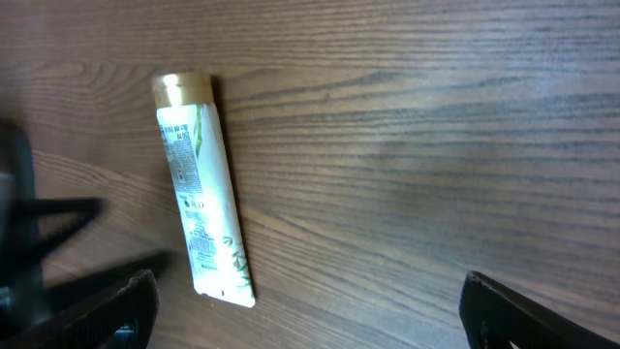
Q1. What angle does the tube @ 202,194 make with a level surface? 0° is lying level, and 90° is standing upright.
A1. 7 deg

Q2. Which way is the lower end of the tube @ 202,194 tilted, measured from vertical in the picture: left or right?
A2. right

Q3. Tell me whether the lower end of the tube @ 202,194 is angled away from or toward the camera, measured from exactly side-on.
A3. away from the camera

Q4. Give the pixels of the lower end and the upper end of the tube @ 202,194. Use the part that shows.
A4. 231,314 and 173,73

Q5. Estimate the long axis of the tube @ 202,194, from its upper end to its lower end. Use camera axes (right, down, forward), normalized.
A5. [0.16, 0.96, 0.22]

